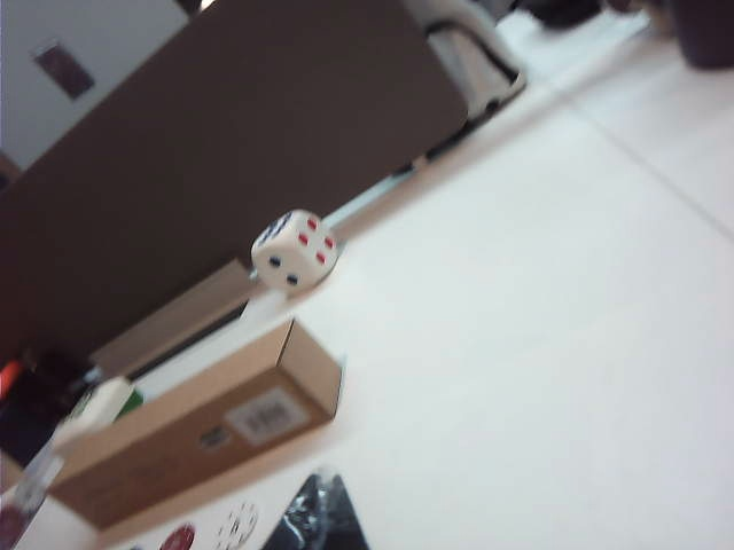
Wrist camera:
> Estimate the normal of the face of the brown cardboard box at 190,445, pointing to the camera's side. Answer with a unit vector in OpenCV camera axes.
x=-0.10, y=0.48, z=-0.87
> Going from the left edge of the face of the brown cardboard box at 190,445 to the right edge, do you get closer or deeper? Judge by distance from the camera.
Closer
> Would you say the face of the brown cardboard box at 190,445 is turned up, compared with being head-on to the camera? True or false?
False
